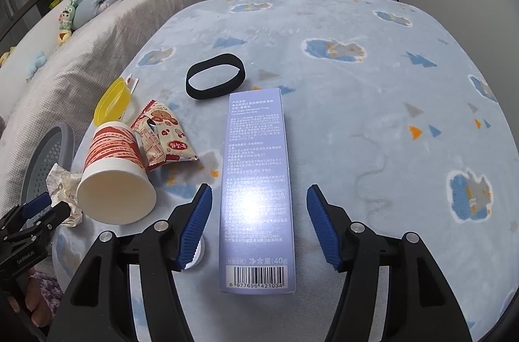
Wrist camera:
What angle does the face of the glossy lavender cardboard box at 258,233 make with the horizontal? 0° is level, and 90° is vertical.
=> 3 degrees
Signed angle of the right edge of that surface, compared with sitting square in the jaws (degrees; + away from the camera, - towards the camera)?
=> -8
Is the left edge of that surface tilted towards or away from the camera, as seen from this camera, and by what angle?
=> 9 degrees away from the camera
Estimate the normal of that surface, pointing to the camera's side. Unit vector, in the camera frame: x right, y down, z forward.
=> [-0.14, -0.43, -0.89]
